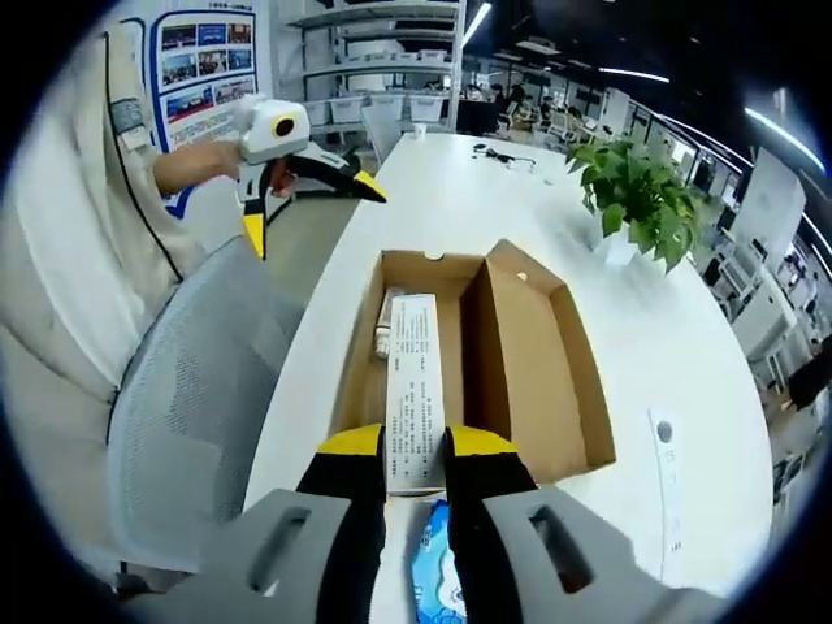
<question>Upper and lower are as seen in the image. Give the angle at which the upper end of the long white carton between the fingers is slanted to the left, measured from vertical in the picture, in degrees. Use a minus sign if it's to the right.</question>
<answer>-1</answer>
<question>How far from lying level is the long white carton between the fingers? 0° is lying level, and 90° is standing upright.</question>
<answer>3°</answer>
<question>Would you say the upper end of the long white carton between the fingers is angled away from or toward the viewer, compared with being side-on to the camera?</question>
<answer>Away</answer>
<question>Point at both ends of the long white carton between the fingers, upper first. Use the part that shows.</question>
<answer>[416, 294] and [412, 496]</answer>
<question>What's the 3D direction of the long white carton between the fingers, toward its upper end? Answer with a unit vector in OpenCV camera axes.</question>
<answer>x=0.01, y=-0.71, z=0.70</answer>
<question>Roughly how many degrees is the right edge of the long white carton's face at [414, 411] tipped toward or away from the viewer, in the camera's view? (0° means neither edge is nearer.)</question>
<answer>Toward by 1°</answer>
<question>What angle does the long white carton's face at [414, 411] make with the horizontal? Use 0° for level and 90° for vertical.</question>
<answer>3°</answer>
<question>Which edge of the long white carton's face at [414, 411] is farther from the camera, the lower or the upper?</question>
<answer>Upper</answer>
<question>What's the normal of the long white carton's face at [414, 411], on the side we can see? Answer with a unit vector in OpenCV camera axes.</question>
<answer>x=0.00, y=-0.70, z=-0.71</answer>
